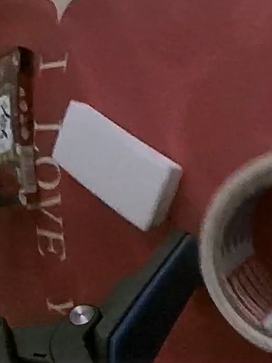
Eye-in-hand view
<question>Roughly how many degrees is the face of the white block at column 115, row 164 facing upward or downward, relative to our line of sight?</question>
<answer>1° downward.</answer>
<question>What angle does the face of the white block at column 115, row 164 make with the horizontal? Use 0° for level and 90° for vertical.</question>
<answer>0°.</answer>
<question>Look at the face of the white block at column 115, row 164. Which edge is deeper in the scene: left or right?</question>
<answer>The left edge.</answer>
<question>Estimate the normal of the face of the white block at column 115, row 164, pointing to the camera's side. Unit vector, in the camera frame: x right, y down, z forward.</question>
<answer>(-0.56, 0.05, -0.83)</answer>
